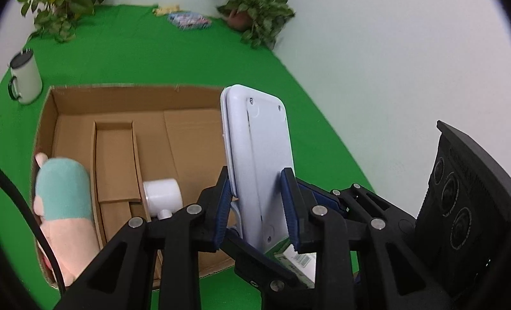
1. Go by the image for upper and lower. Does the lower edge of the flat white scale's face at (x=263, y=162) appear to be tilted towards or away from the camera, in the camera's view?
towards
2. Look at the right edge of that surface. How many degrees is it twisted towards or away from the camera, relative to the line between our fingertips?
away by 48°
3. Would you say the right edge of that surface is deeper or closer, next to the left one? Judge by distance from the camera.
deeper
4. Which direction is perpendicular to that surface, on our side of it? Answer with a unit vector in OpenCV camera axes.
(0.75, -0.11, -0.65)
